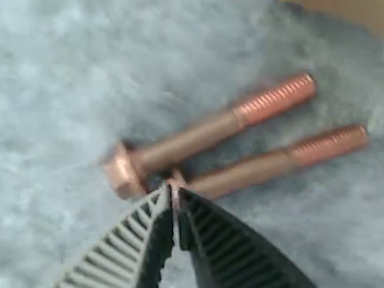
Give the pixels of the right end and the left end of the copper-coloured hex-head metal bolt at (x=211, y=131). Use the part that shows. (x=313, y=80) and (x=109, y=181)
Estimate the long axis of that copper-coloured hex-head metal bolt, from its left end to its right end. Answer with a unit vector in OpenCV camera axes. [0.90, -0.44, -0.02]
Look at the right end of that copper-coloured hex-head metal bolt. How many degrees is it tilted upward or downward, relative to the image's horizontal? up by 26°
